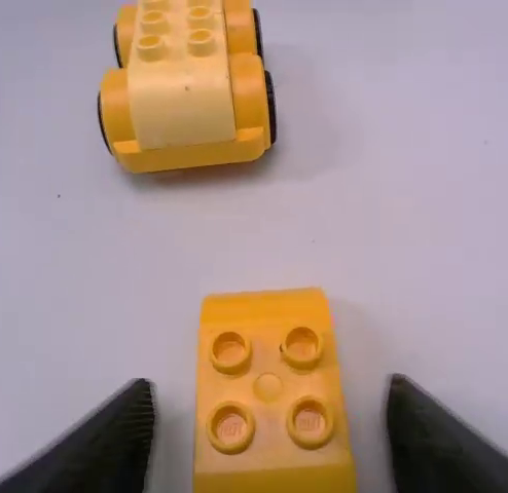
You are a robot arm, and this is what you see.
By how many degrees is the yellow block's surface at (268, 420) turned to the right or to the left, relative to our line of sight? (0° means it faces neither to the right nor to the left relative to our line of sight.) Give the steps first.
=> Normal (right, down, forward): x=-0.07, y=-0.53, z=-0.84
Result: left by 2 deg
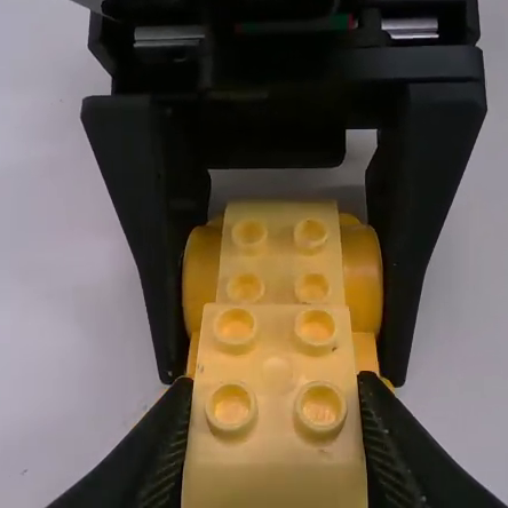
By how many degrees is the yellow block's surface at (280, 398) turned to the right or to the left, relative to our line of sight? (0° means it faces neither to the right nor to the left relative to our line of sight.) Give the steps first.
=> Normal (right, down, forward): x=-0.04, y=-0.70, z=-0.71
Result: 0 deg
